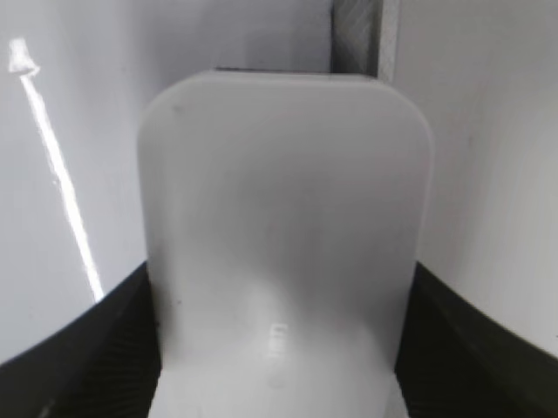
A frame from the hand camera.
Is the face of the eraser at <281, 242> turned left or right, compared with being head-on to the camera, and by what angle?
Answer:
1 degree right.
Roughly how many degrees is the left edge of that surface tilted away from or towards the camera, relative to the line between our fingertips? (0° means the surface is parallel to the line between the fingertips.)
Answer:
1 degree away.
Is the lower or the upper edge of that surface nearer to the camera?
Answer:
Upper.
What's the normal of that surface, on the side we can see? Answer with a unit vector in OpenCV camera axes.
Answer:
[0.01, 0.37, -0.93]
